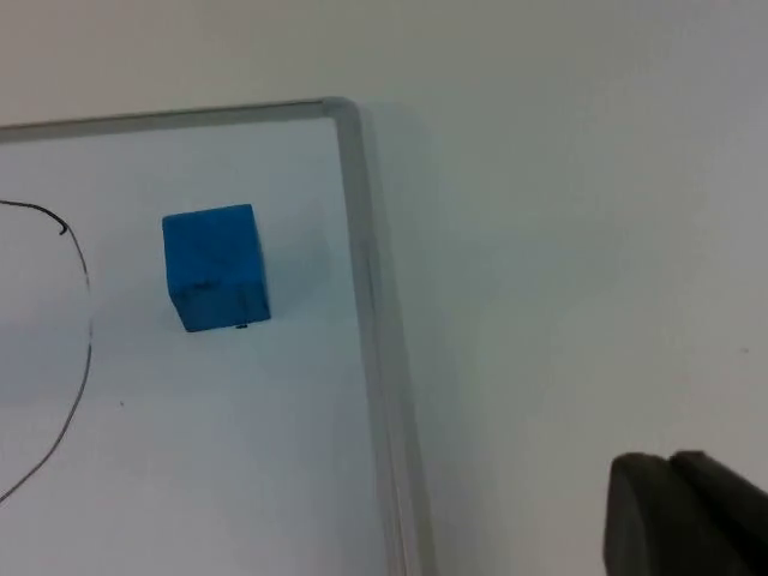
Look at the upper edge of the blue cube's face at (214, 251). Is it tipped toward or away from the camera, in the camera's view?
Away
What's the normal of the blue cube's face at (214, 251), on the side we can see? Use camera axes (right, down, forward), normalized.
(0.03, -0.47, -0.88)
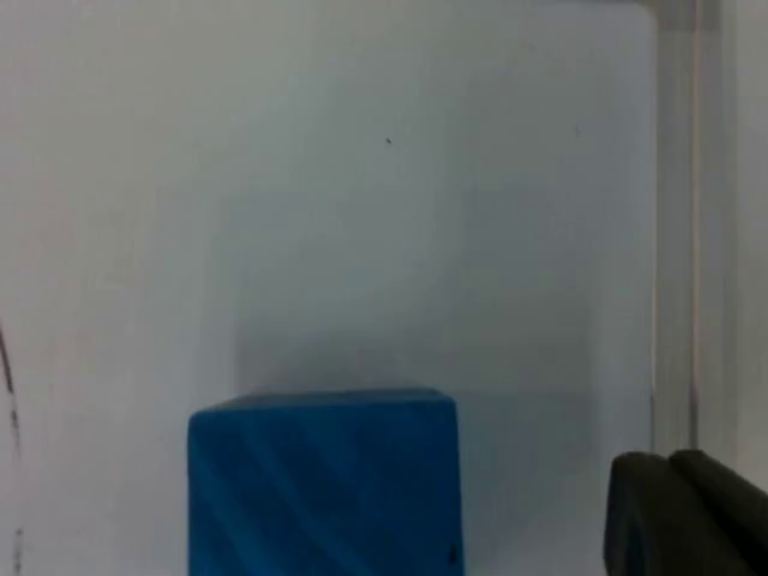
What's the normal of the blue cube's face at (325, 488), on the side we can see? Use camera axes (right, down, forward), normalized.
(0.00, -0.12, -0.99)
